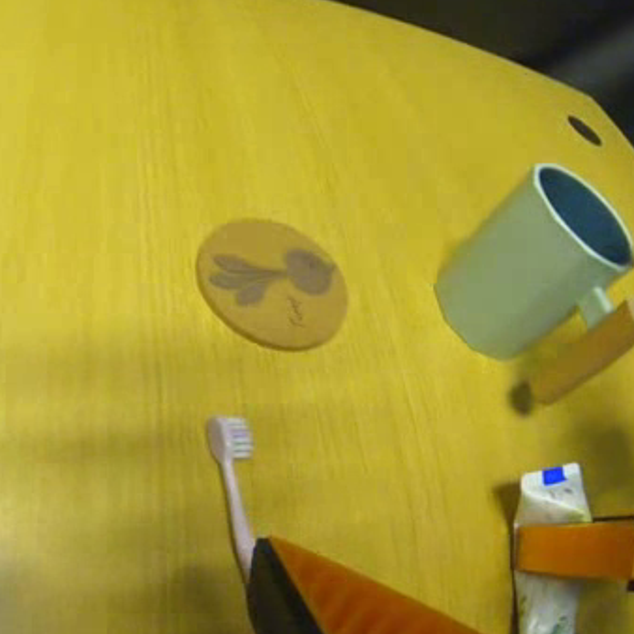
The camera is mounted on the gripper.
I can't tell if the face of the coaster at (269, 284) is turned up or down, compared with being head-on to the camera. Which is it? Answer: up
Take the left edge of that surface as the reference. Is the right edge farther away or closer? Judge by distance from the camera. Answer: farther away
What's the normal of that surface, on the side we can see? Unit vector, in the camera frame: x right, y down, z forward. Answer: (0.47, -0.51, -0.72)
